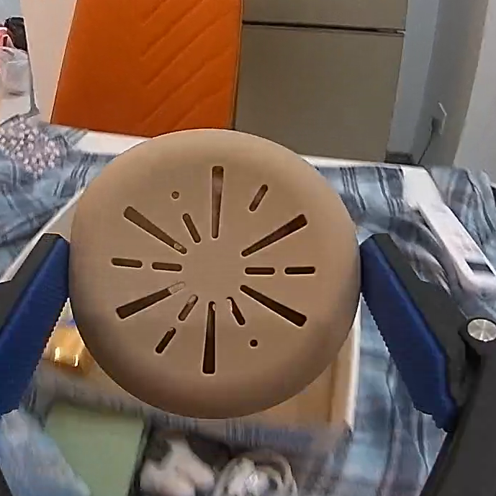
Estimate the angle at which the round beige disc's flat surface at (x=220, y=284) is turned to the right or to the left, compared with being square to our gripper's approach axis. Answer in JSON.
{"direction": "left", "degrees": 2}

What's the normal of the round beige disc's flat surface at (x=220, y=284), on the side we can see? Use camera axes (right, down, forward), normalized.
(0.04, -0.18, -0.98)

